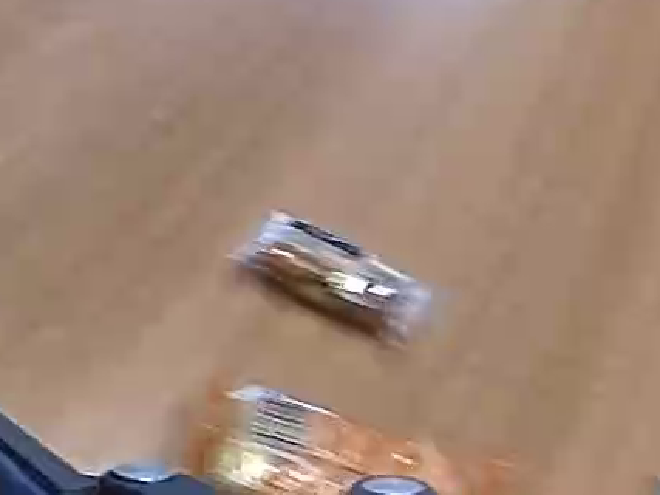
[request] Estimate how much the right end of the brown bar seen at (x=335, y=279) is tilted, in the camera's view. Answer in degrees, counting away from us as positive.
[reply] -5
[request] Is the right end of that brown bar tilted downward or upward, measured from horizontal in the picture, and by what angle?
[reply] 27 degrees down
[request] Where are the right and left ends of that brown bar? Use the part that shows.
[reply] (x=423, y=325) and (x=246, y=233)
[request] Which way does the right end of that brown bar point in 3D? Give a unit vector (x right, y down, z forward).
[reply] x=0.90, y=0.43, z=-0.10
